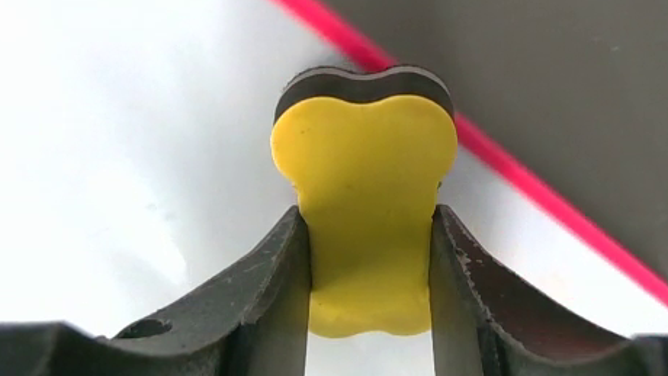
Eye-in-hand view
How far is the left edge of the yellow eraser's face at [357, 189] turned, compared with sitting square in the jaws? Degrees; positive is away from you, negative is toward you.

-4

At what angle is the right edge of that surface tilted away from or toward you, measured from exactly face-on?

2° away from me

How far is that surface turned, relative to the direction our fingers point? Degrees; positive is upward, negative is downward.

22

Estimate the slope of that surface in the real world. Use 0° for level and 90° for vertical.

36°

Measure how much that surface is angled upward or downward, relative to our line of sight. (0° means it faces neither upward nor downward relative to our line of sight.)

33° downward

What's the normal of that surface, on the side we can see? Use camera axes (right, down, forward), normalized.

[0.00, 0.54, -0.84]

